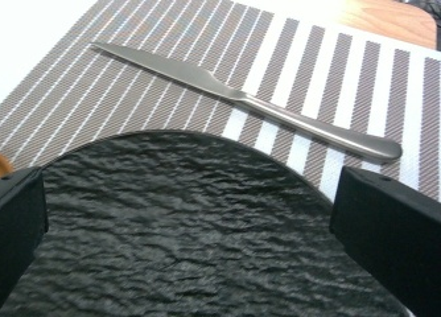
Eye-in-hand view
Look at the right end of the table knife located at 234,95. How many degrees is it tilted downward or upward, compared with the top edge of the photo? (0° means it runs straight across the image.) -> downward by 22°
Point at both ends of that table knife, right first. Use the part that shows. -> 396,162 and 94,37
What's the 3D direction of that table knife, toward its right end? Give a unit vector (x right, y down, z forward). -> x=0.90, y=0.43, z=-0.04
